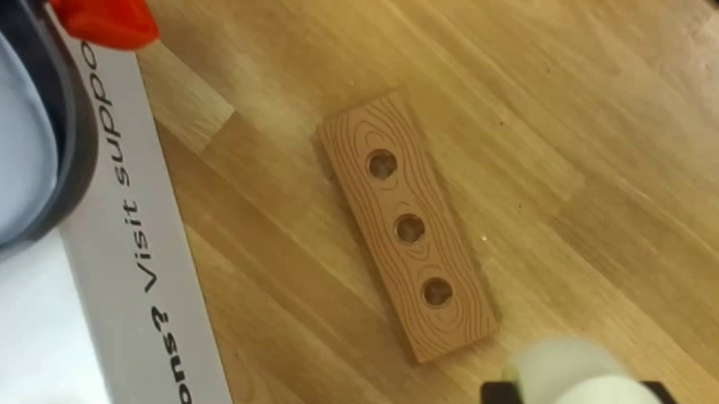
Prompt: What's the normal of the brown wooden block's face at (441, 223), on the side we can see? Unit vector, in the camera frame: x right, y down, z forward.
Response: (-0.15, -0.08, -0.99)

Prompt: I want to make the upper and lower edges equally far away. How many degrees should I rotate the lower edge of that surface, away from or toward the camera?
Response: Turn it away from the camera by 3 degrees.

